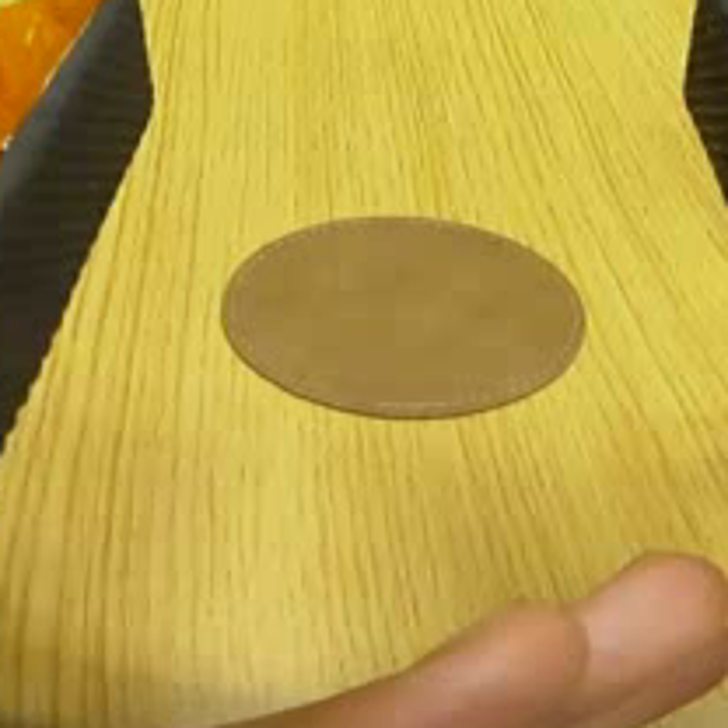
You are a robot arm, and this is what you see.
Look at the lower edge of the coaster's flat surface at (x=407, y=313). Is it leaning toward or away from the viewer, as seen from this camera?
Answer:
toward the viewer
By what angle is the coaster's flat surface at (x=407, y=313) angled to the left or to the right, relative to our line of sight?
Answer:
to the right by 7°
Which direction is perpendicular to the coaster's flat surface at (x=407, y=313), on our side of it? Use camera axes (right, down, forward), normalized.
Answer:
[0.07, -0.60, -0.79]
